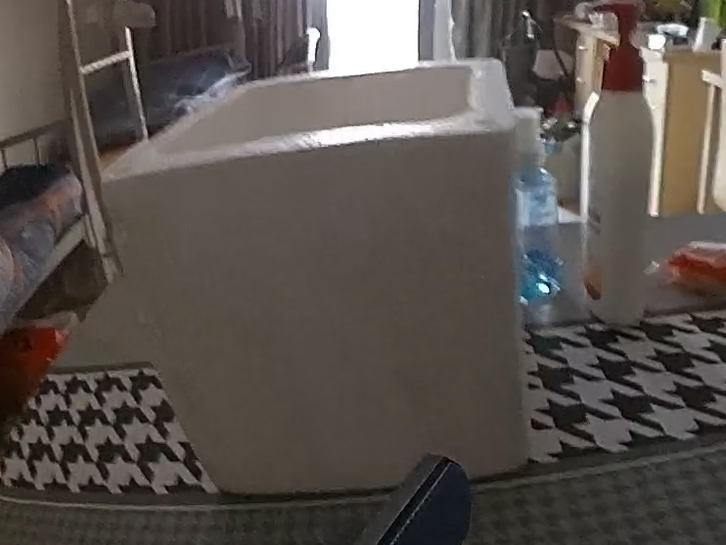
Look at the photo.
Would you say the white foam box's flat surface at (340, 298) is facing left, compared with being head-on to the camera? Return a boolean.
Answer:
true
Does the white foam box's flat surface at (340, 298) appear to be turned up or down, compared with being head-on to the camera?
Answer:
down
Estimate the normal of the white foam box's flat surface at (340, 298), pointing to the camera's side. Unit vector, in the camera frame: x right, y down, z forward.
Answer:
x=-0.15, y=0.47, z=-0.87
